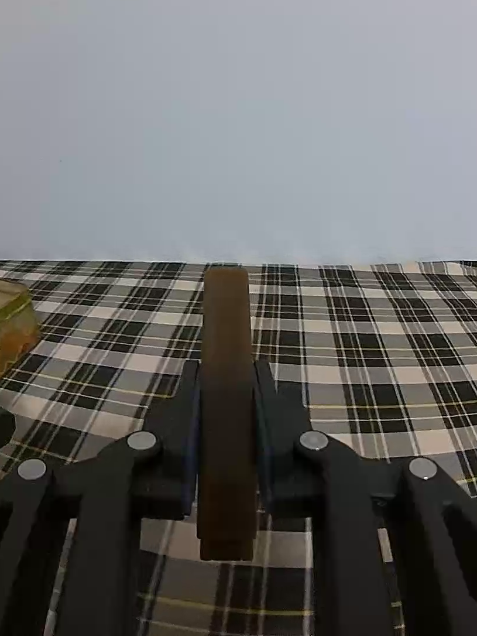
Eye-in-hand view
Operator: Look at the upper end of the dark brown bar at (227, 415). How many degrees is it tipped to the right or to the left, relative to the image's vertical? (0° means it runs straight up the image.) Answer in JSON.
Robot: {"direction": "right", "degrees": 1}
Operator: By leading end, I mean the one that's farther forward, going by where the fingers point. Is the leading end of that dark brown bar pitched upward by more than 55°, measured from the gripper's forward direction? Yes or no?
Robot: No
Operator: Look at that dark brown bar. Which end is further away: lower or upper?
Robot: Upper
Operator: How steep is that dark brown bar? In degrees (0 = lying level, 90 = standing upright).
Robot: 30°
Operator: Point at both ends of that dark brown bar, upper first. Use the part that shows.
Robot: (228, 267) and (225, 560)
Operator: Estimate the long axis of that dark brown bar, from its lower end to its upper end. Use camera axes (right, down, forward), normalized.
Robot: (-0.01, -0.87, 0.49)
